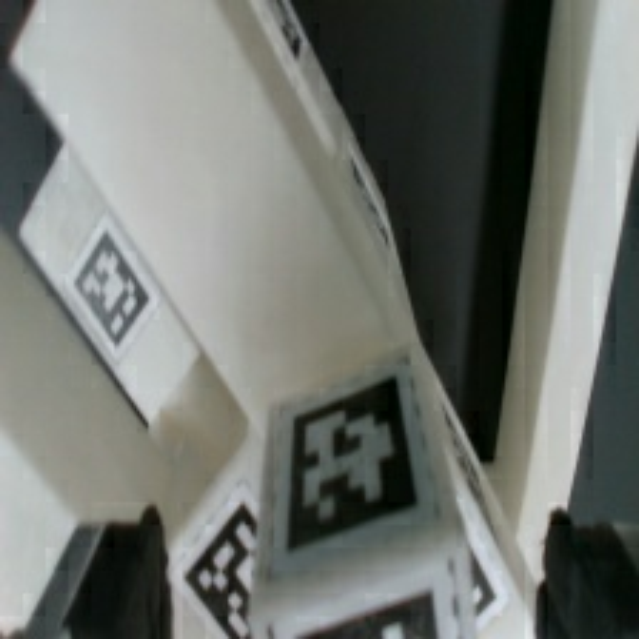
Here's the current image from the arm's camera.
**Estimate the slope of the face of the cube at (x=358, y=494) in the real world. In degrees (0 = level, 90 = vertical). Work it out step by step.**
Normal (right, down, forward): [-0.28, -0.87, -0.41]
Up: [0.00, 0.44, -0.90]
Result: 89 degrees

